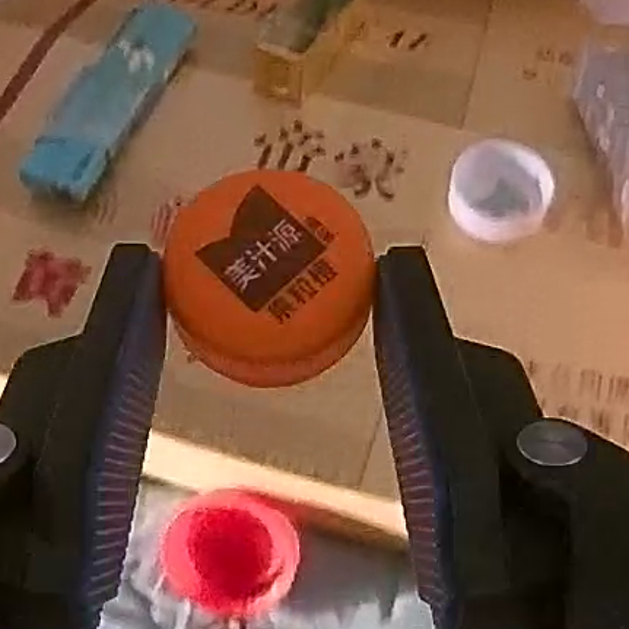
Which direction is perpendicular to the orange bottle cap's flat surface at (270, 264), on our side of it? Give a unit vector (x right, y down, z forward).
(0.08, -0.30, -0.95)
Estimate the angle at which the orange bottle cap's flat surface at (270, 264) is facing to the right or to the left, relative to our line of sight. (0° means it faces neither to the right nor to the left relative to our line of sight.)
2° to the right
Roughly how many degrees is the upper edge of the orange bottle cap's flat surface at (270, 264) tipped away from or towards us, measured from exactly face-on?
21° away from us
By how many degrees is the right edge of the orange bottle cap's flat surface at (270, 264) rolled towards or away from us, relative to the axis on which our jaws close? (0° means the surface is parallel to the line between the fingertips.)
2° away from us
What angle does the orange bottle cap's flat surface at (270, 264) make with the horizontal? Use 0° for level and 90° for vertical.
15°
